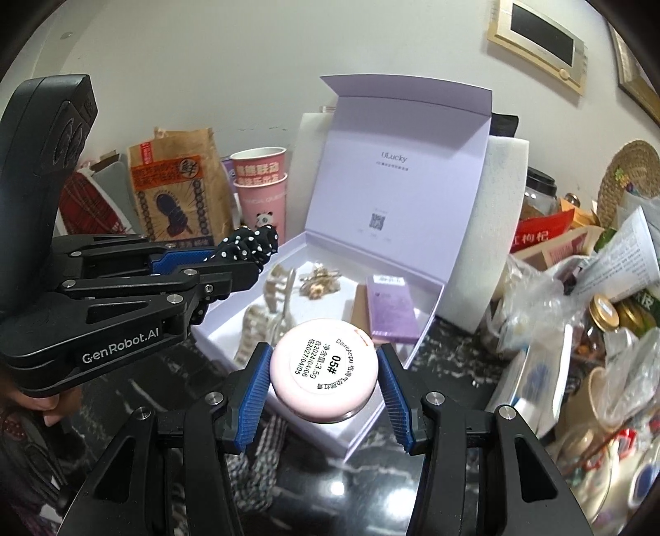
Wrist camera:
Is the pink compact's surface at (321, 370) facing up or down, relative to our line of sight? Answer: up
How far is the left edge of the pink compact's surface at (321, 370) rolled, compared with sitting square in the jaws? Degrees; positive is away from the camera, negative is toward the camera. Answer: 3
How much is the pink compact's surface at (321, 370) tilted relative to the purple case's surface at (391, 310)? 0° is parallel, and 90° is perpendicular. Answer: 12°
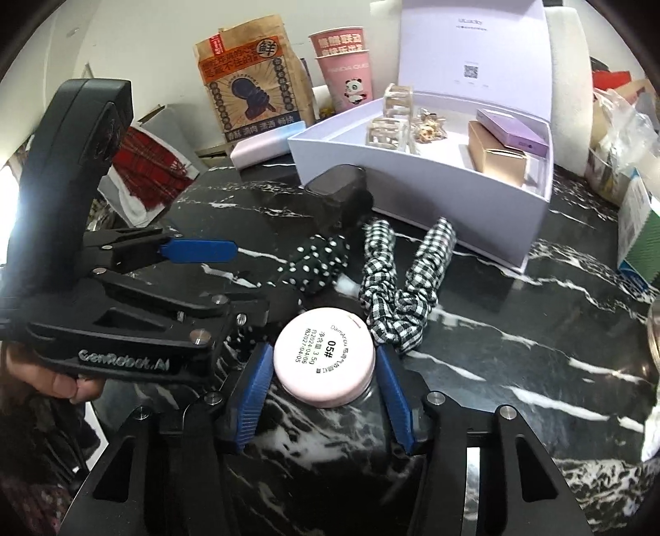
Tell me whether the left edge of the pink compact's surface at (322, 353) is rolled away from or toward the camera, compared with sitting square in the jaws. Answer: away
